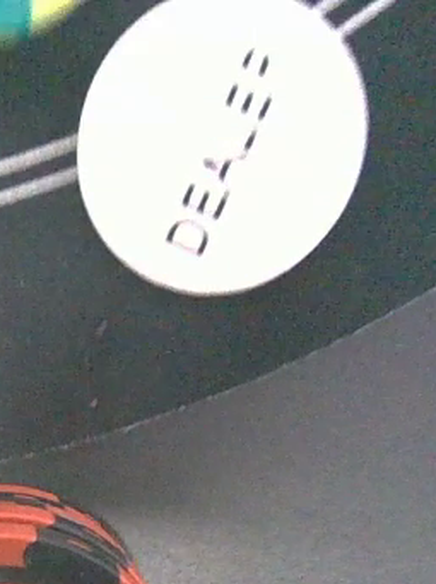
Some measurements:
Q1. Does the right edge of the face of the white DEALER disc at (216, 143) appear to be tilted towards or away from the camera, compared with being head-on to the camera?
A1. away

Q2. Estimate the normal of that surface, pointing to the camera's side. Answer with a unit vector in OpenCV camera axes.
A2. [0.30, 0.08, -0.95]

